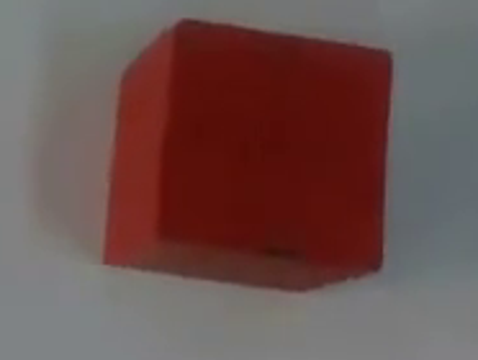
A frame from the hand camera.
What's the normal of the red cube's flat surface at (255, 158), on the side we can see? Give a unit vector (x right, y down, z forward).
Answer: [0.27, -0.19, -0.94]
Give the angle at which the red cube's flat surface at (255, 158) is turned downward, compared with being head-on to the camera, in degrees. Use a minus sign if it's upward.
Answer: -12
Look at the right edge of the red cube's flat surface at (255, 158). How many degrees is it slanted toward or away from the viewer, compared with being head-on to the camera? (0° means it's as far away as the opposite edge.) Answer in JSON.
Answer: {"direction": "away", "degrees": 17}
